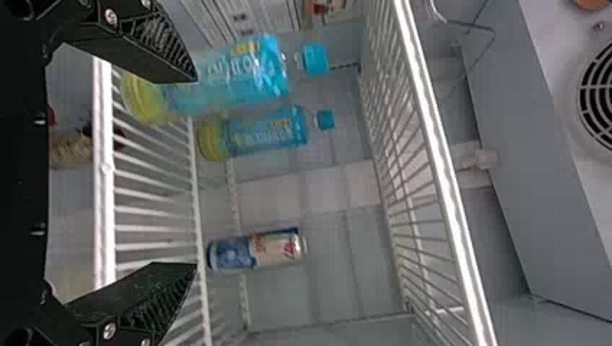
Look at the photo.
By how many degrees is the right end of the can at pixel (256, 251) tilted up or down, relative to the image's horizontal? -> 10 degrees up
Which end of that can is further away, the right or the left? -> The left end
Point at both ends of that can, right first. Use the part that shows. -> (304, 243) and (207, 260)
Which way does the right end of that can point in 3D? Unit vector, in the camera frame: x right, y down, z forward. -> (0.98, -0.20, -0.09)
